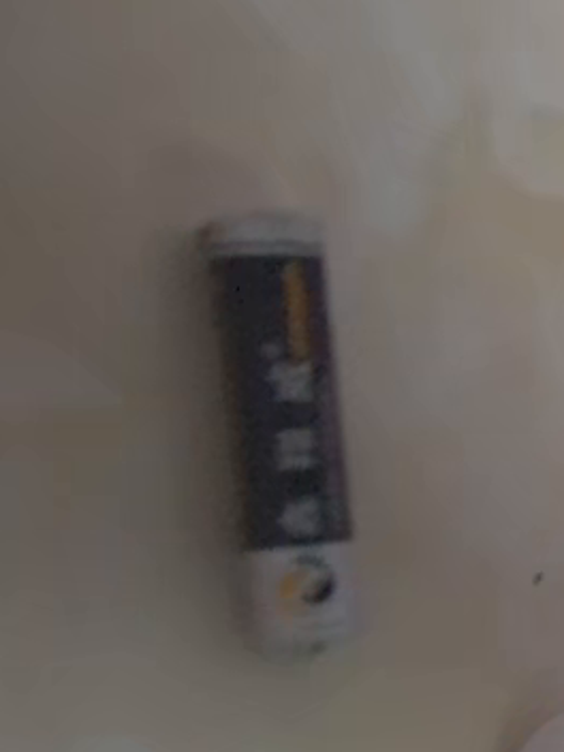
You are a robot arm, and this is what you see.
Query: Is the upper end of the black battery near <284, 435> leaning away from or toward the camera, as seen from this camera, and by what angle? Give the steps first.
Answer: Ends: upper <264, 214>; lower <304, 654>
Axis, lower to upper (right, down, forward): (-0.06, -1.00, 0.07)
Result: 2 deg away from the camera
